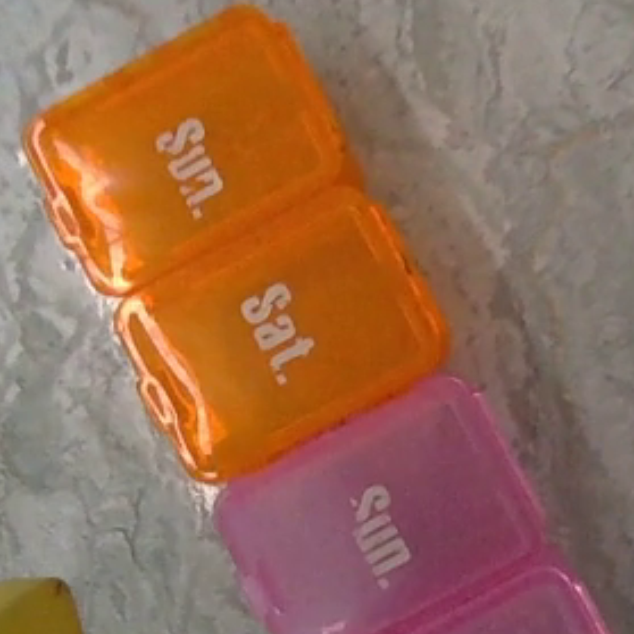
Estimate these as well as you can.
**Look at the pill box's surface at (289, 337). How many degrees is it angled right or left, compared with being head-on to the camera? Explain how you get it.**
Normal (right, down, forward): (-0.21, -0.02, -0.98)
Result: 14 degrees left

